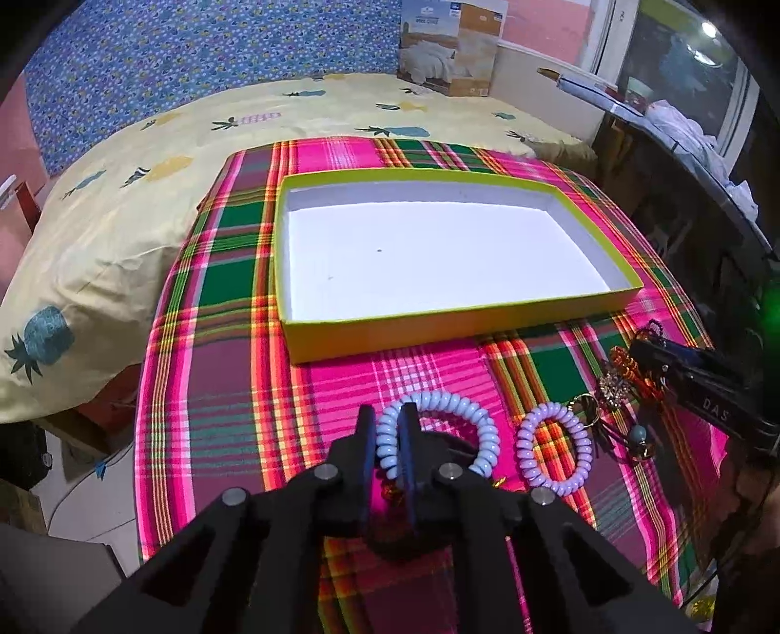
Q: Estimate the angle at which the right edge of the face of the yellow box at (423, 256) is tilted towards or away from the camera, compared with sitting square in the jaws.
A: 6 degrees away from the camera
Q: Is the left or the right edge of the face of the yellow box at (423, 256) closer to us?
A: the left edge
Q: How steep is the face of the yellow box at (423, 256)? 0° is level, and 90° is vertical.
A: 0 degrees
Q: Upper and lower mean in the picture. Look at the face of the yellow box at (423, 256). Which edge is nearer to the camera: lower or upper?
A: the lower edge
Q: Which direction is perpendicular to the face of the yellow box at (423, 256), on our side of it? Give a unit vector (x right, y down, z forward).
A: [0.12, -0.60, -0.79]
